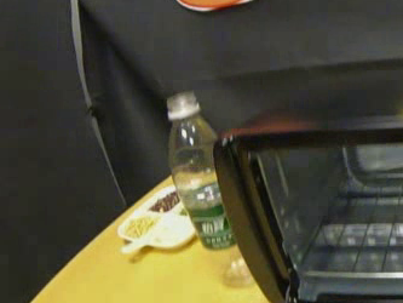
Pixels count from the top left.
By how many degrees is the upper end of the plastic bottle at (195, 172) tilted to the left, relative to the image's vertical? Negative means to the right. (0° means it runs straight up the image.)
13

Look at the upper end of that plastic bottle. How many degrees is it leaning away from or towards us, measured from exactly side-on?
8 degrees towards

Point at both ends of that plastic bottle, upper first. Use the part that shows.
(182, 93) and (218, 250)

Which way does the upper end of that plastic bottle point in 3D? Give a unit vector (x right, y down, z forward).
[-0.20, -0.98, -0.08]

